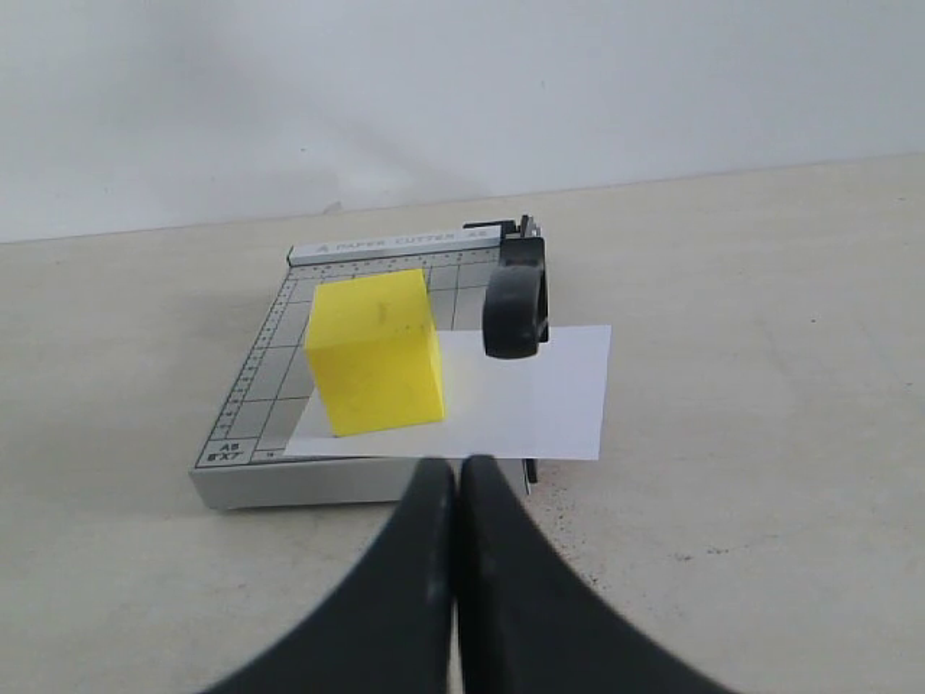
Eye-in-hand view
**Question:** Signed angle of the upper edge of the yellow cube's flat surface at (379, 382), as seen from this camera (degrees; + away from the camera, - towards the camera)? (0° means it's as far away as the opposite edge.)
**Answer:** -40

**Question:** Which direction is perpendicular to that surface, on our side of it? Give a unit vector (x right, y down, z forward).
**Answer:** x=0.08, y=0.60, z=-0.80

